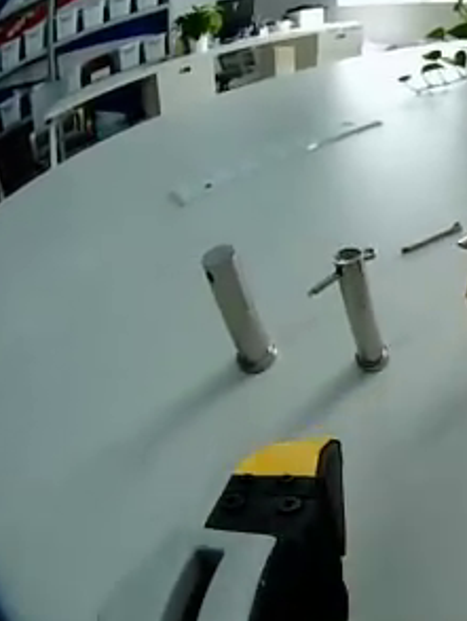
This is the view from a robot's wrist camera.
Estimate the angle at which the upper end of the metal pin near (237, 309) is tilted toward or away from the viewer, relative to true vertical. 1° toward the viewer.
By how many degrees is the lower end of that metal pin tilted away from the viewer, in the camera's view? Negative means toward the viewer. 34
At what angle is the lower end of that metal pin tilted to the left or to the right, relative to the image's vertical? 23° to the right.
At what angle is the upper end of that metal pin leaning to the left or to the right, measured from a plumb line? 2° to the left.
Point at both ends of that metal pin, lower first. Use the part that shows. (265, 369) and (213, 247)
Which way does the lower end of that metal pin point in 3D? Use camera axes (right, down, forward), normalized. [0.36, 0.75, 0.55]
